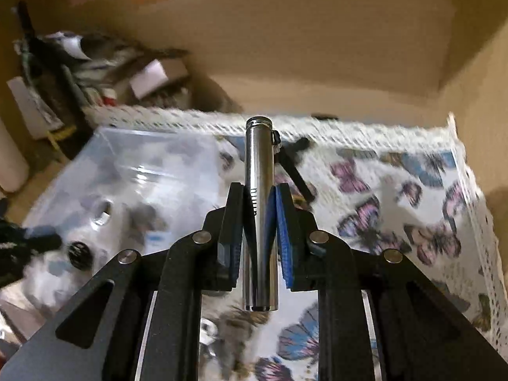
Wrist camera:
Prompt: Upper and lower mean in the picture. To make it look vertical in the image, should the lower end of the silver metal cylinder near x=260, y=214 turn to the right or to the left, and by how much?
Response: 0 degrees

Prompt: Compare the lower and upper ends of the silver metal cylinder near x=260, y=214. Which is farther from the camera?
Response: Upper

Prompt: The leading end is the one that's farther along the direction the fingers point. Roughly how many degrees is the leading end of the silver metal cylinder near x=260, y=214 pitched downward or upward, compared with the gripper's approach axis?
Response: 45 degrees up

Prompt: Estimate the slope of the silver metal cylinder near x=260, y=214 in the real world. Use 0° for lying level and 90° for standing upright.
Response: 19 degrees

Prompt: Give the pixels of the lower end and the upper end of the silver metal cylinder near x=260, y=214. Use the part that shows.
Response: x=259, y=311 and x=260, y=116

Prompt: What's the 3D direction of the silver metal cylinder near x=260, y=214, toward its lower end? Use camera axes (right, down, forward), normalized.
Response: (-0.01, 0.96, -0.29)

